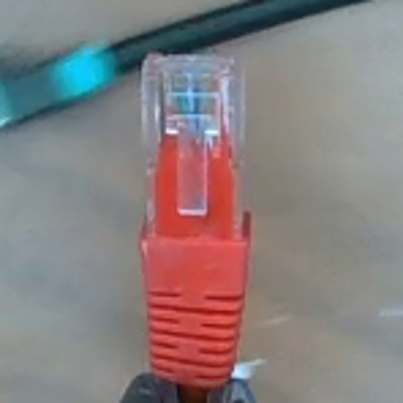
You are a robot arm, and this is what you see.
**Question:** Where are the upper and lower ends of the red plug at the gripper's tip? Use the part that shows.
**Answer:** (194,56) and (196,388)

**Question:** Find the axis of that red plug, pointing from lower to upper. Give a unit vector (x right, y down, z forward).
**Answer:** x=0.00, y=-0.94, z=-0.35

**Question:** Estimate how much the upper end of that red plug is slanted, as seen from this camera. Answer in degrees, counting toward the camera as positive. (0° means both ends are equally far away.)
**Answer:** 22

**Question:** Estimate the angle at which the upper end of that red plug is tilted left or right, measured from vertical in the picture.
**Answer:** 0 degrees.

